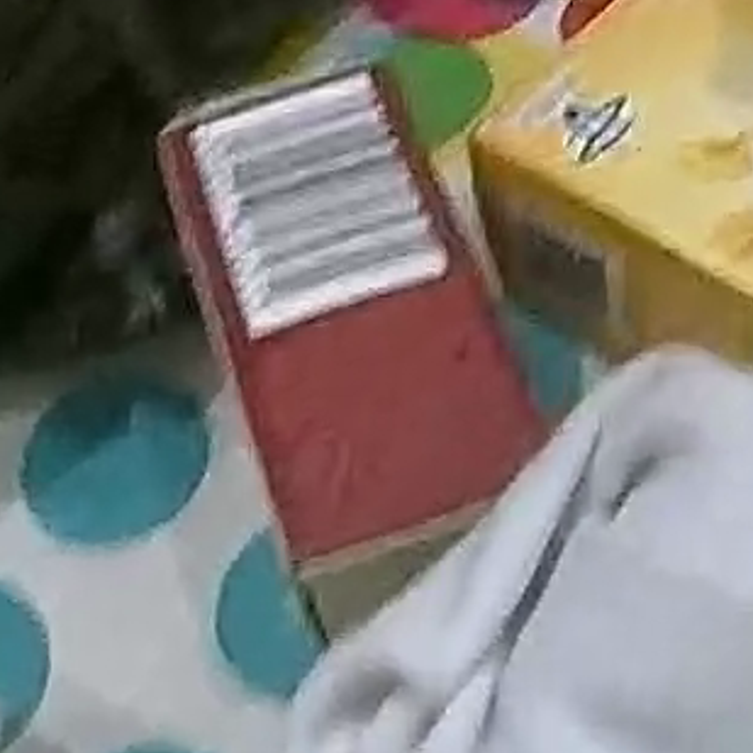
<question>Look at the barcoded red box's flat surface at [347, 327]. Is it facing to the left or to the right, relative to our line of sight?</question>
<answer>left</answer>
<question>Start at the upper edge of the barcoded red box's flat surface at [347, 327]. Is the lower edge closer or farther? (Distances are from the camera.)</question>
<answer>closer</answer>
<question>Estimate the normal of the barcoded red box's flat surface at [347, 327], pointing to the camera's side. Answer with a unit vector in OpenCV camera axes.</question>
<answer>x=-0.15, y=-0.54, z=-0.83</answer>
